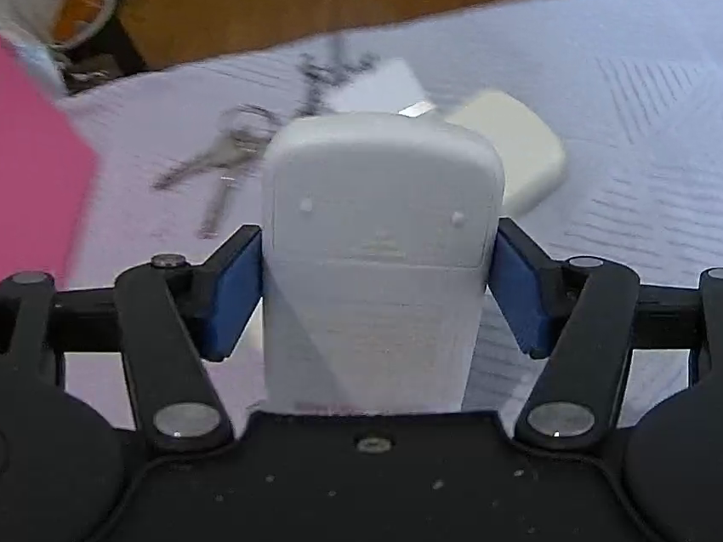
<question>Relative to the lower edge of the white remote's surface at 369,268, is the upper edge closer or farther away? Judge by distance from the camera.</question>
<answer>Closer.</answer>
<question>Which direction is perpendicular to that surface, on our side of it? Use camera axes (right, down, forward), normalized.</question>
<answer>[-0.04, 0.46, -0.89]</answer>
